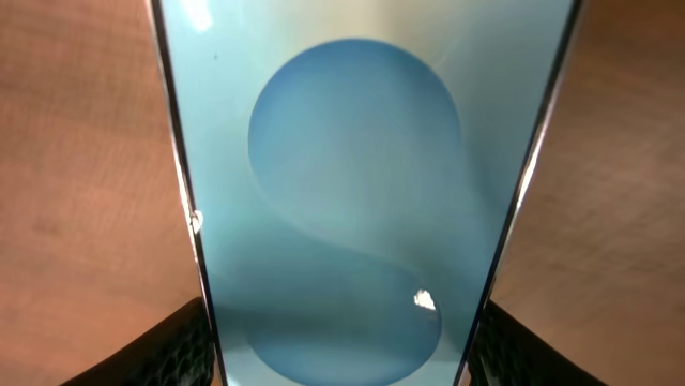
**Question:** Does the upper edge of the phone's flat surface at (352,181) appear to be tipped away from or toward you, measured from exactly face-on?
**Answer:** Toward me

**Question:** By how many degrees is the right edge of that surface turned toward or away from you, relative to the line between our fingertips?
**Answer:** 0°

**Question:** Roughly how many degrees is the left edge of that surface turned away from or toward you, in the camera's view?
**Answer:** 2° toward me

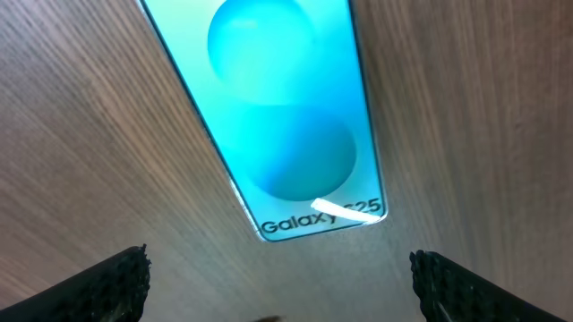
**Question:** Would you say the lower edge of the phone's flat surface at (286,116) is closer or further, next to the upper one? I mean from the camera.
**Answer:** Further

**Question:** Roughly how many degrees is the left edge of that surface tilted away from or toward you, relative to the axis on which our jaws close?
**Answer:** 0°

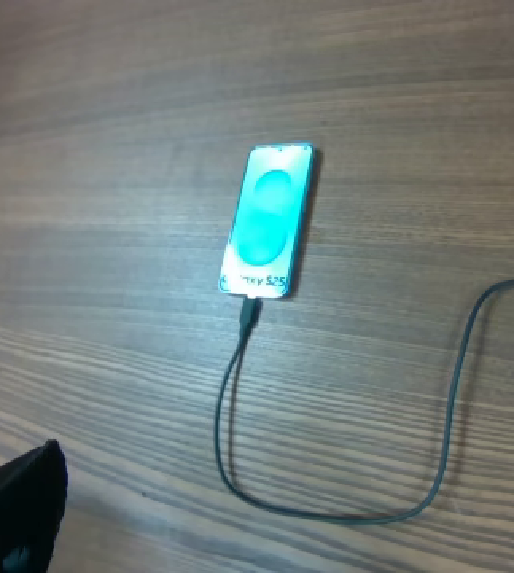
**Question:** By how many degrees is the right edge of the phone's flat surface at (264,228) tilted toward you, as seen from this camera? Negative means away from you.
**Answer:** 31

